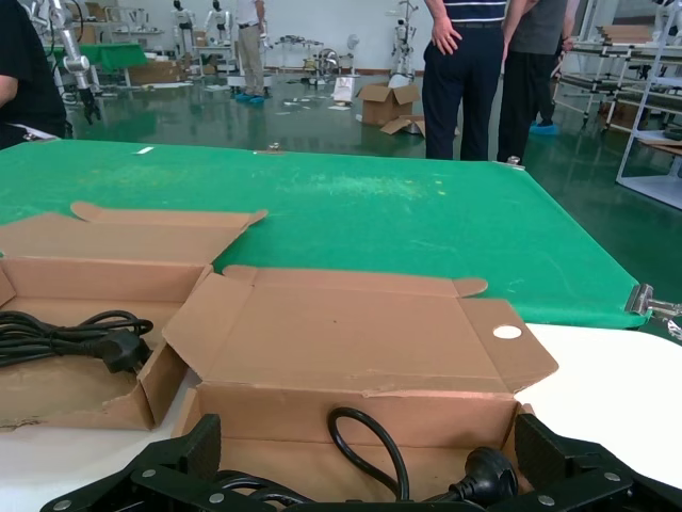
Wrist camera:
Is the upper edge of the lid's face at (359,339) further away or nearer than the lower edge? Further away
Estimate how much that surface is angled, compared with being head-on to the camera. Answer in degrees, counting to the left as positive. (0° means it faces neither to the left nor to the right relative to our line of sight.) -6
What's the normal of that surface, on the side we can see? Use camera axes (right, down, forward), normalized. (0.04, -0.93, -0.37)
